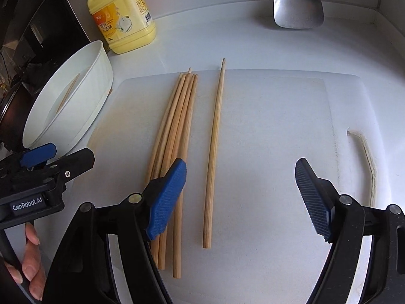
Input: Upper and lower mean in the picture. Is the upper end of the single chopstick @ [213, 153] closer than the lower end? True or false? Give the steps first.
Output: Ends: upper [224, 58]; lower [206, 248]
Axis, lower to upper (right, down, forward): (0.12, -0.90, 0.41)
Result: false
